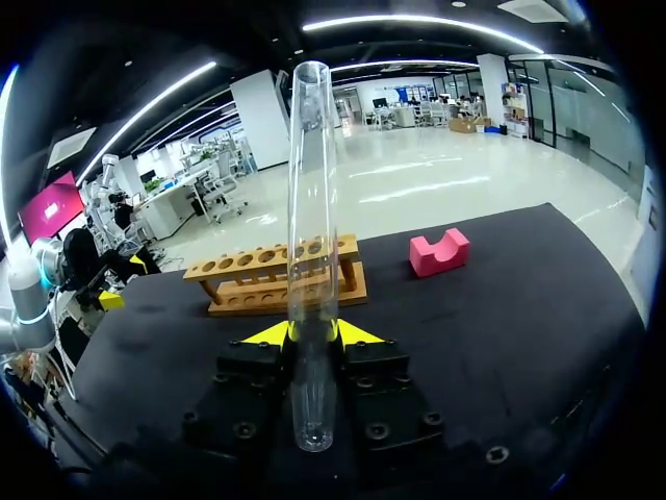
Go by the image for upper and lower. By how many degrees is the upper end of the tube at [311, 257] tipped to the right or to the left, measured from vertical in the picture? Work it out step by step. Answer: Ends: upper [307, 61]; lower [319, 451]
Result: Left by 2°
